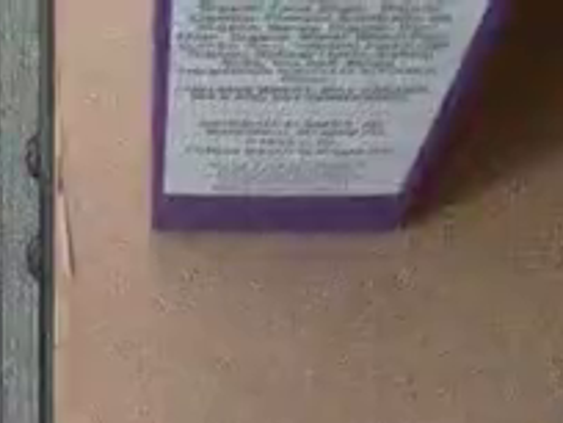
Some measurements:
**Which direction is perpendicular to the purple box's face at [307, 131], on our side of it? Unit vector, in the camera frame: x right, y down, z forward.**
[0.01, 0.95, -0.30]

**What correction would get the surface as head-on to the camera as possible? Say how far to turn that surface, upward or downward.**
turn it 70 degrees up

